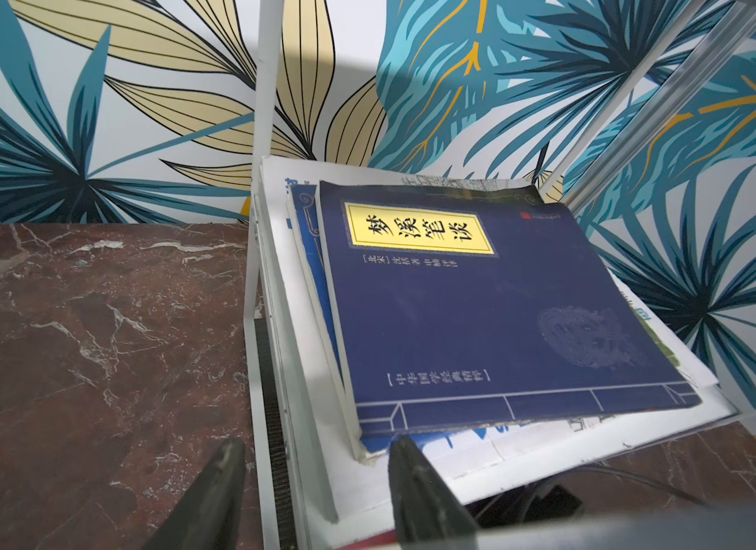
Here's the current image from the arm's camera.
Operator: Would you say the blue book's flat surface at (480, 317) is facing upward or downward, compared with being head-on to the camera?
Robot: up
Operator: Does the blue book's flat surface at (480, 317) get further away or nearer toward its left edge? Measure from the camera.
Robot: nearer
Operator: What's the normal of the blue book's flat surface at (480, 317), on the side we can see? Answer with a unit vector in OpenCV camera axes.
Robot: (0.36, -0.60, -0.71)
